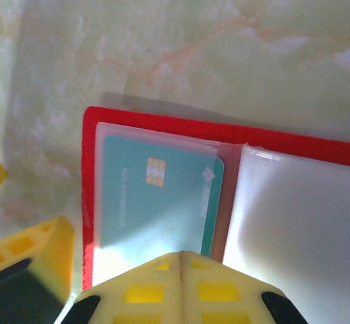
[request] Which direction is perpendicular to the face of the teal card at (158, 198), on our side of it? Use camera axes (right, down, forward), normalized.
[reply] [-0.51, 0.15, -0.85]
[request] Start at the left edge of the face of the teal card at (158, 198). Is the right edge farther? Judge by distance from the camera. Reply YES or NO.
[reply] NO
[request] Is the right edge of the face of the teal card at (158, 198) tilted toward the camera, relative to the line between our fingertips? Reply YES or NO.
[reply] YES
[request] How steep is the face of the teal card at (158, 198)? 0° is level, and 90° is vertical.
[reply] 4 degrees
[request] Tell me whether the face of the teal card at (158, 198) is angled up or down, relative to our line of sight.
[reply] down
